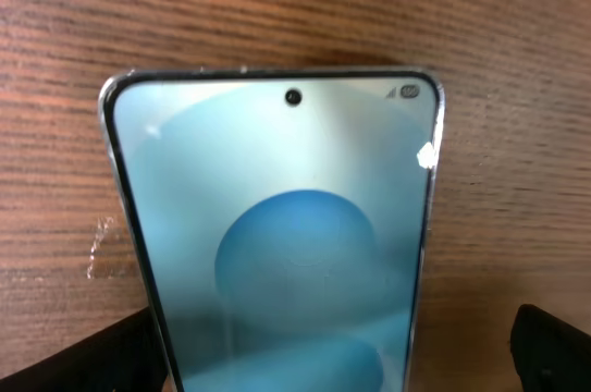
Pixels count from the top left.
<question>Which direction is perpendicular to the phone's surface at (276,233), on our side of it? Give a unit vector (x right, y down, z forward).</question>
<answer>[0.07, 0.40, -0.91]</answer>
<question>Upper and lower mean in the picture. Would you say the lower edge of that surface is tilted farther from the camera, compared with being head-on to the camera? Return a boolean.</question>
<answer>True</answer>
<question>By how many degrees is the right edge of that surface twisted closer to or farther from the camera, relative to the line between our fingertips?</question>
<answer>12° farther from the camera.</answer>
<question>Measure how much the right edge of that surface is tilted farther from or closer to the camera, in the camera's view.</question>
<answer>2° farther from the camera.</answer>
